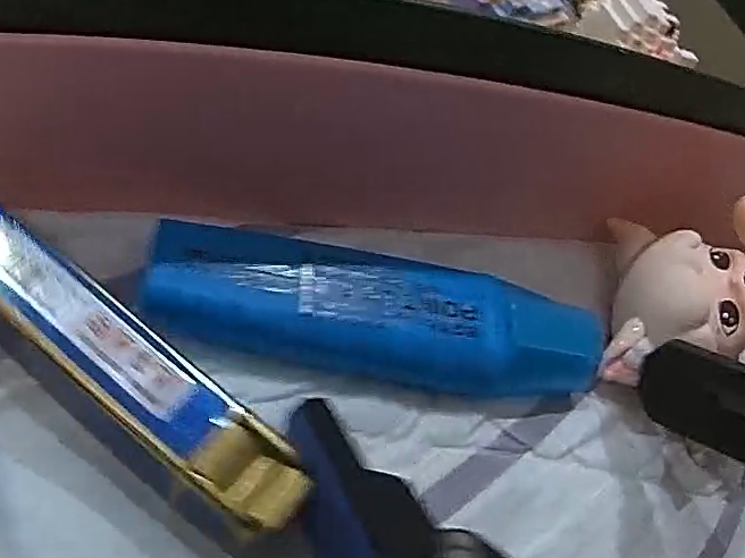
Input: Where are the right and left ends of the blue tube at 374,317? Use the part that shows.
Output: 600,363 and 146,268
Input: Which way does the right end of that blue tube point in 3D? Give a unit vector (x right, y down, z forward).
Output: (0.93, 0.21, 0.30)
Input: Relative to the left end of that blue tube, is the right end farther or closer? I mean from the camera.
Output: farther
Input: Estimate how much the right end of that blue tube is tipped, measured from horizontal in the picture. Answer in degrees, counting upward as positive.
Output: -12
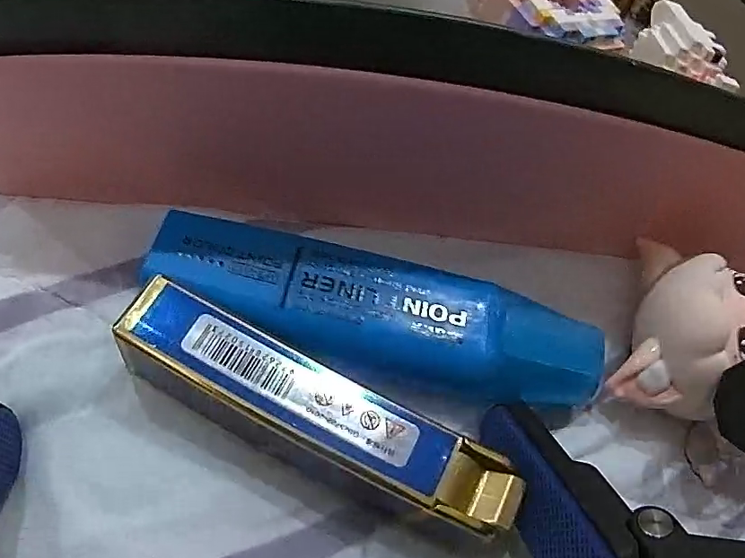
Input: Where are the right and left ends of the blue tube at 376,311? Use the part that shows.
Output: 600,382 and 150,237
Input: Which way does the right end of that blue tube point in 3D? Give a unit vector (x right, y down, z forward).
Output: (0.95, 0.31, 0.04)
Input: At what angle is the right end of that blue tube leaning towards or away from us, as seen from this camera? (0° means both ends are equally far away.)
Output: away from us by 5 degrees
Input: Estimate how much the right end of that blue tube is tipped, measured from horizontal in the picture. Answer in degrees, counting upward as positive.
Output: -18
